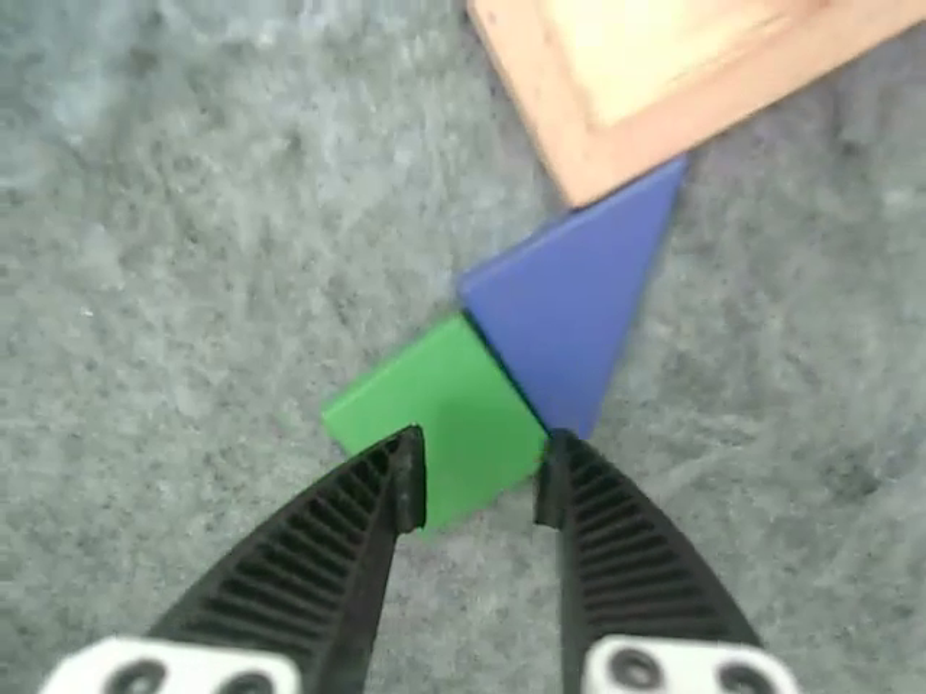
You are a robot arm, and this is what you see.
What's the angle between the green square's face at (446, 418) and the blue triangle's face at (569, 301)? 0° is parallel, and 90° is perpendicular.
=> 1°
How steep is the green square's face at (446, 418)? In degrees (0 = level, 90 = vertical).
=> 2°
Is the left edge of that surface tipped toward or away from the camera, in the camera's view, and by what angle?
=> 0°
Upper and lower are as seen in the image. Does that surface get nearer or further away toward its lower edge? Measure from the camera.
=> further away
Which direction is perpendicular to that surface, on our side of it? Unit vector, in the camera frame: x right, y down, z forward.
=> [0.03, 0.31, -0.95]
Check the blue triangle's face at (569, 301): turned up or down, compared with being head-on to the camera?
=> down
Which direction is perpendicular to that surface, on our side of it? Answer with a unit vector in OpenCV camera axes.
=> [0.03, 0.33, -0.94]
